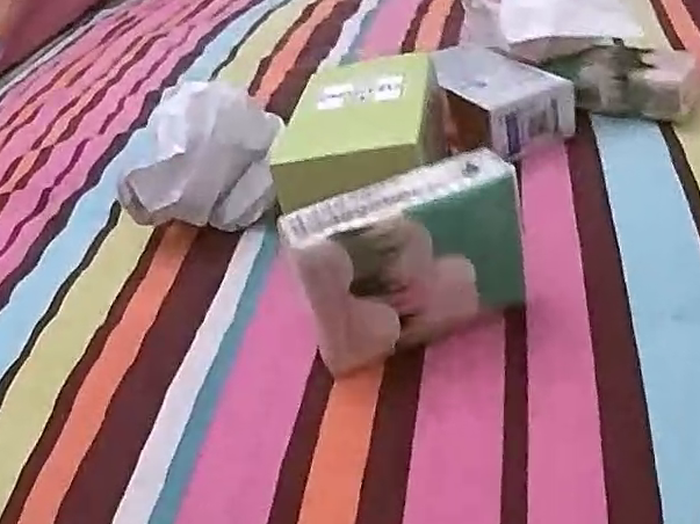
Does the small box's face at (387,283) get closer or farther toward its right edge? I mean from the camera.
Farther.
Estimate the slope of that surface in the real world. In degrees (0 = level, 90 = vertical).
84°.
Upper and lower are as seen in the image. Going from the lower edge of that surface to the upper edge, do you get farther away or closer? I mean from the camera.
Closer.
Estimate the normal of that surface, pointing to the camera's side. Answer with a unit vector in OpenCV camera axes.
[0.17, 0.46, -0.87]
